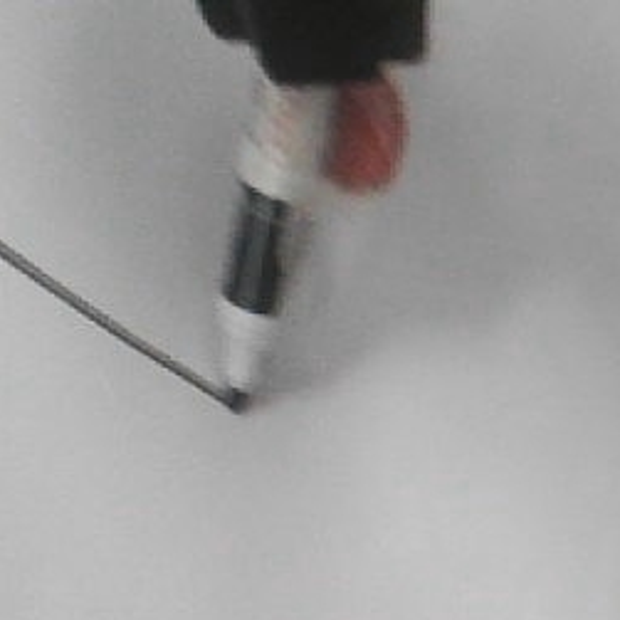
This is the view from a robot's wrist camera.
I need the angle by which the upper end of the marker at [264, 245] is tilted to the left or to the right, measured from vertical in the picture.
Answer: 11° right.
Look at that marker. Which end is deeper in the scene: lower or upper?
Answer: Lower.
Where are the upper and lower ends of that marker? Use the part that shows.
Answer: [297, 76] and [232, 408]
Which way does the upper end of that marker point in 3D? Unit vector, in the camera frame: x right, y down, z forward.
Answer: [0.20, -0.81, -0.56]
